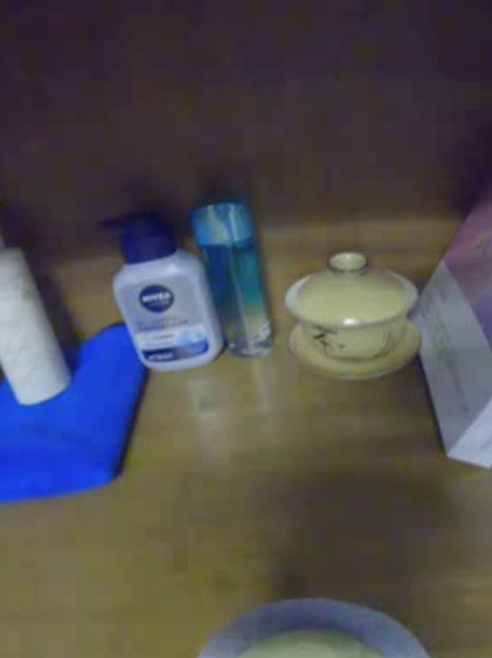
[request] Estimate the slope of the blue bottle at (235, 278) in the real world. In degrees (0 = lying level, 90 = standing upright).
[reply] 87 degrees
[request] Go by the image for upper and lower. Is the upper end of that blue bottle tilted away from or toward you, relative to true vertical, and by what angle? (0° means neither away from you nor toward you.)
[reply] 3 degrees away
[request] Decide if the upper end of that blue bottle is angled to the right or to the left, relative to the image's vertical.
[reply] left
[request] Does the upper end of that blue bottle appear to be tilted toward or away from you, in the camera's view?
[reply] toward
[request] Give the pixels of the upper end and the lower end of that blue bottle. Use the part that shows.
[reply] (216, 202) and (255, 355)
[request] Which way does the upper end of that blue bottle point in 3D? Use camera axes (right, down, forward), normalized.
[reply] (-0.20, -0.85, -0.50)
